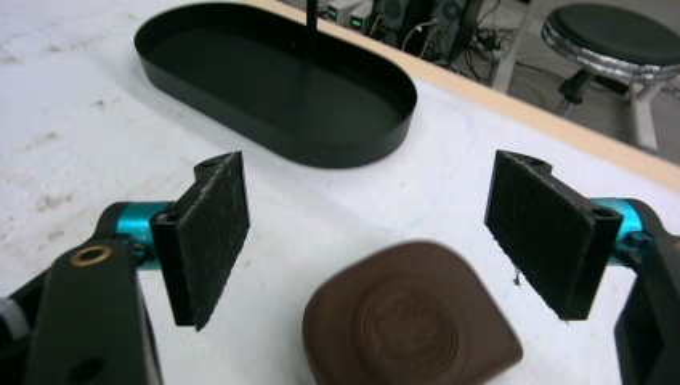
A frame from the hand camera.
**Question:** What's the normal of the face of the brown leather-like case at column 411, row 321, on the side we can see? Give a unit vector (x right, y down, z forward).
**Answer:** (0.06, -0.63, -0.77)

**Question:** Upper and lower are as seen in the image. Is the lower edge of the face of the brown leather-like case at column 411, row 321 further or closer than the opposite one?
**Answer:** Closer

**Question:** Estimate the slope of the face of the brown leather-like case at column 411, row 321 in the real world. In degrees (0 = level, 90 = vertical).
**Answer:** 2 degrees

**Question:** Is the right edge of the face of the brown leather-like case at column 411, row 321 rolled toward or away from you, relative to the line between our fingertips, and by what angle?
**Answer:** 3 degrees away

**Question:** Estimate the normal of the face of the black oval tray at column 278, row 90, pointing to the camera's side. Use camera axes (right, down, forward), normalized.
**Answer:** (0.07, -0.63, -0.77)

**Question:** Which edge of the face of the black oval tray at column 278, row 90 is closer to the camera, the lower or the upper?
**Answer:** Lower

